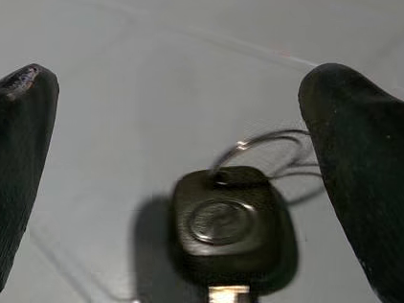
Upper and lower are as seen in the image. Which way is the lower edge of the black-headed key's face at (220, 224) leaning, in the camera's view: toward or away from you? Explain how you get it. Normal (right, down, forward): x=-0.18, y=-0.58, z=-0.80
Result: toward me
